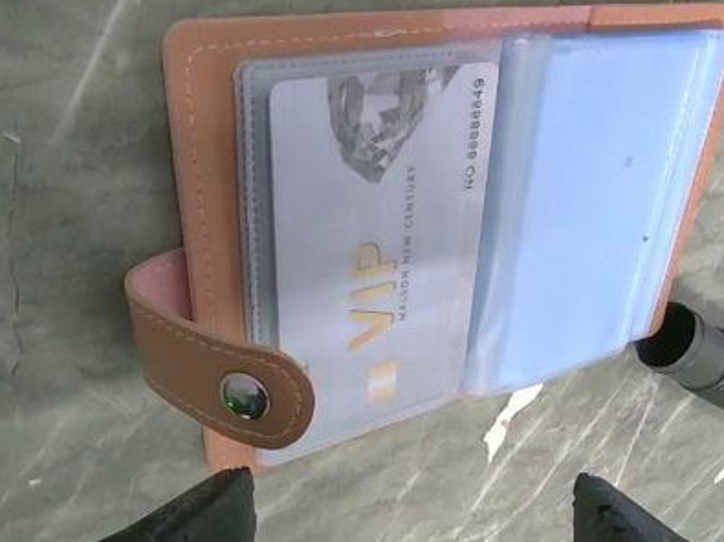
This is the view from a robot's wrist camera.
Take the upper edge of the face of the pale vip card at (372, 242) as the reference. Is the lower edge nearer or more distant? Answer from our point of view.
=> more distant
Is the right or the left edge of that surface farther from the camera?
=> the right edge
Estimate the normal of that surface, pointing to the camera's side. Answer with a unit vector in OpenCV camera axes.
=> x=0.50, y=0.40, z=-0.76
